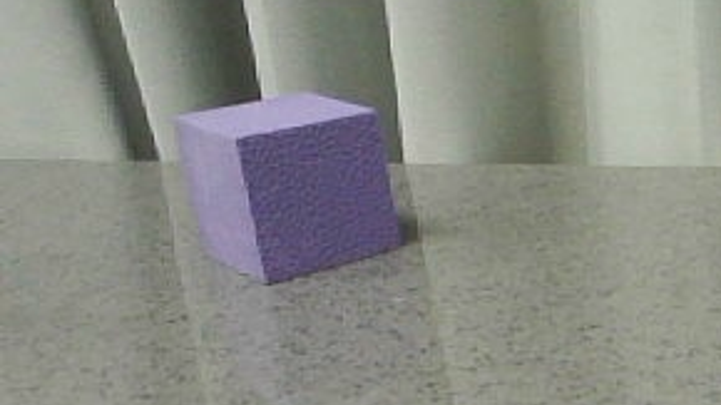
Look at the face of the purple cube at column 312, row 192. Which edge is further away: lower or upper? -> Lower.
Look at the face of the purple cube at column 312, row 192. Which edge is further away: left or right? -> Right.
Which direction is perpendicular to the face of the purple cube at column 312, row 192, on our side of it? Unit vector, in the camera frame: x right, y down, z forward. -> x=0.48, y=0.15, z=-0.87
